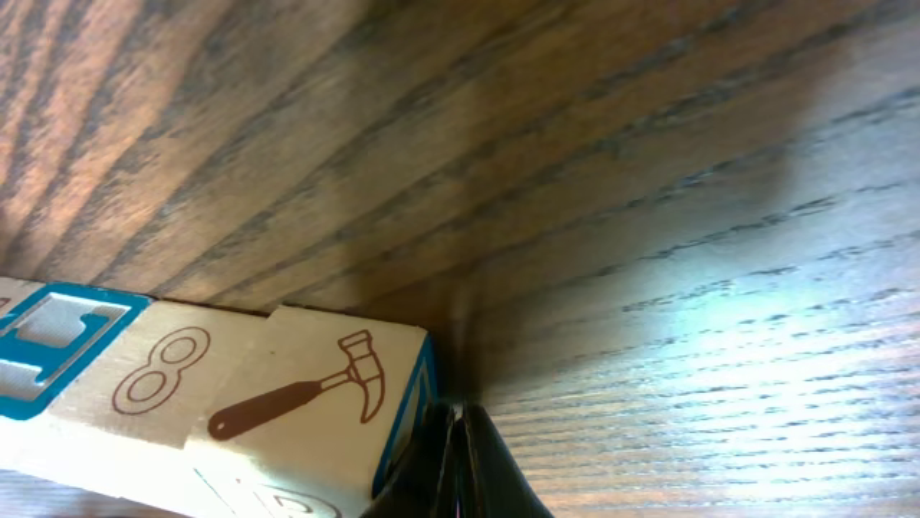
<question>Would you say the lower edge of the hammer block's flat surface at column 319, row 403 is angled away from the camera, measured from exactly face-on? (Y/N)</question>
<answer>N</answer>
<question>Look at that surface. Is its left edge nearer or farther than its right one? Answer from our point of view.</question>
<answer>Farther.</answer>
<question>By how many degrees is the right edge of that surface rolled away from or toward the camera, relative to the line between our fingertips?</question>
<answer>7 deg toward the camera.</answer>
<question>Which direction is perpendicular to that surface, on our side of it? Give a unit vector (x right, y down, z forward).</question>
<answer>[-0.11, -0.67, -0.73]</answer>
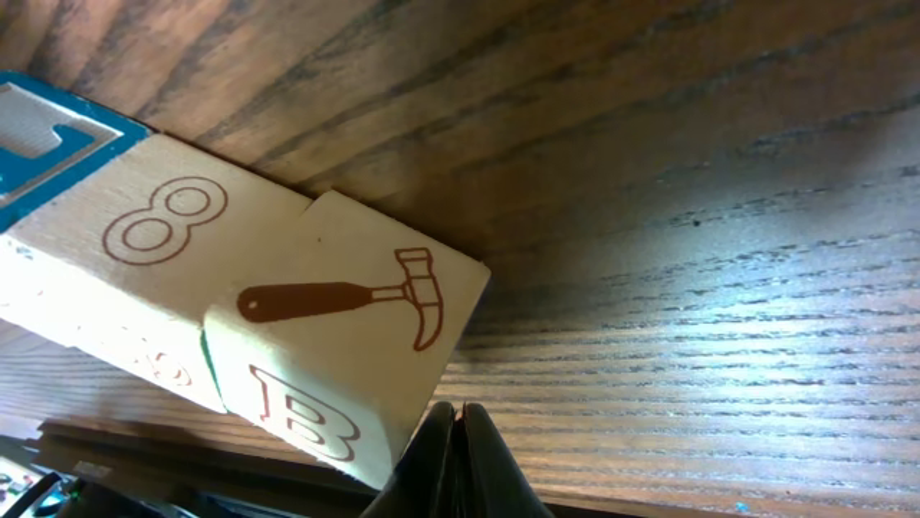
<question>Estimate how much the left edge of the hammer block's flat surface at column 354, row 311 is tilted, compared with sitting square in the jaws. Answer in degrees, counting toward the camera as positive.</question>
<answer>10</answer>
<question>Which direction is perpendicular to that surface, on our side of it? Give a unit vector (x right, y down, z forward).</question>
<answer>[0.18, -0.52, -0.83]</answer>
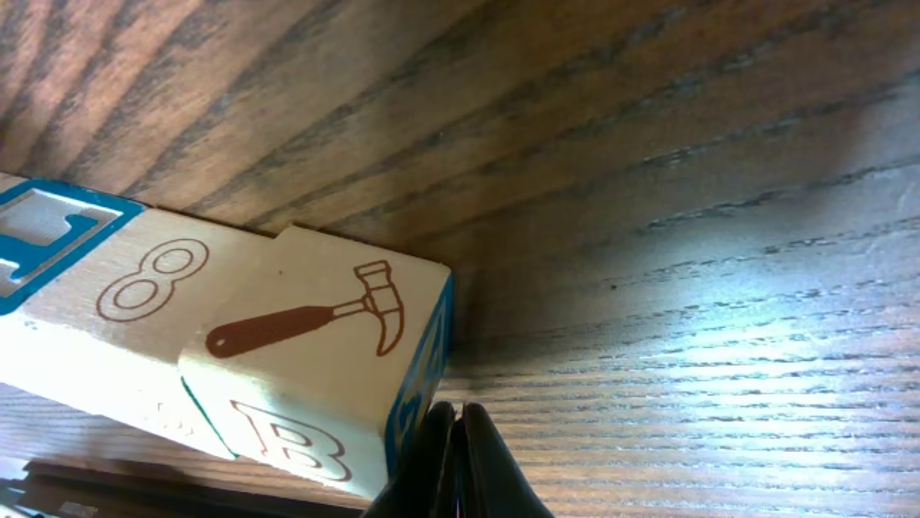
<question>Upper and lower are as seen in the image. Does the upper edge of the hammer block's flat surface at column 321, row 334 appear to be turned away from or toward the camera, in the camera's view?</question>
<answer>Away from the camera.</answer>
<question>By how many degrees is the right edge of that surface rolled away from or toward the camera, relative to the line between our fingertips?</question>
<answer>2 deg away from the camera.</answer>
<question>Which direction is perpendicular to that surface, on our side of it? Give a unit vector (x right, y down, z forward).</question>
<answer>[0.04, -0.69, -0.73]</answer>
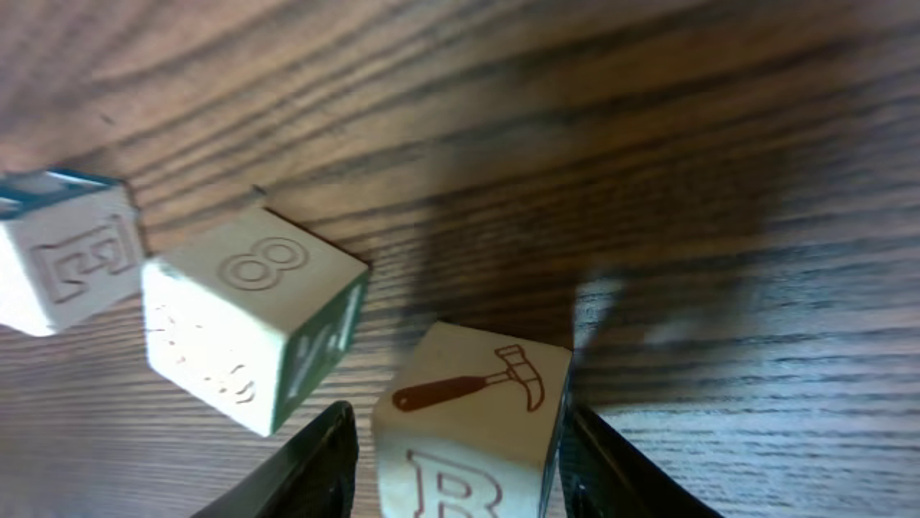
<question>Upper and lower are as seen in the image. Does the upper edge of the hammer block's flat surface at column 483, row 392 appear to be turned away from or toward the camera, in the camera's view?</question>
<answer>Away from the camera.</answer>
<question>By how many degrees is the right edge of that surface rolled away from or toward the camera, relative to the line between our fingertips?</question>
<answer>2 deg away from the camera.</answer>
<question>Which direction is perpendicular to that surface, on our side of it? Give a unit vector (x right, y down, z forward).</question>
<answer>[0.03, -0.88, -0.47]</answer>
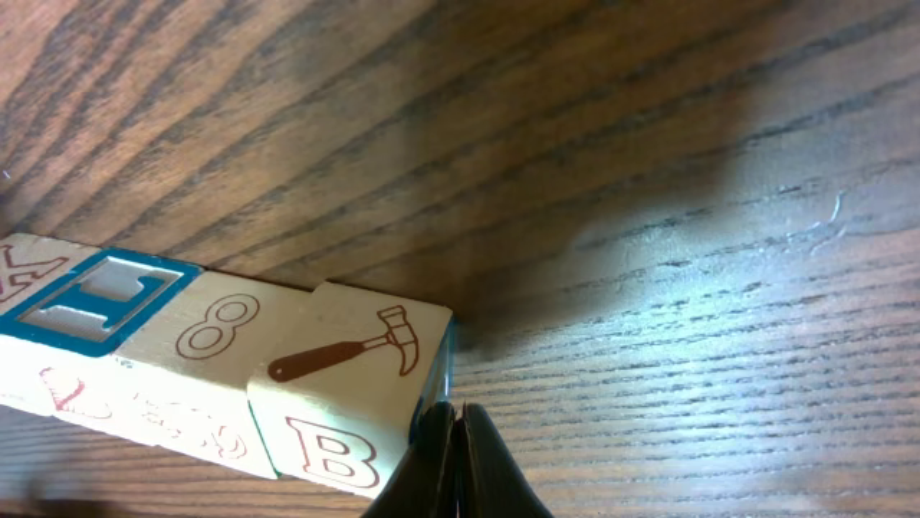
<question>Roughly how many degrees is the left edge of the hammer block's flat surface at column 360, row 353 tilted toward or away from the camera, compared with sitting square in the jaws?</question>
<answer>2 deg toward the camera.</answer>
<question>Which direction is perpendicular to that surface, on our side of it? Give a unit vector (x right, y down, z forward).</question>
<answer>[0.03, -0.81, -0.59]</answer>
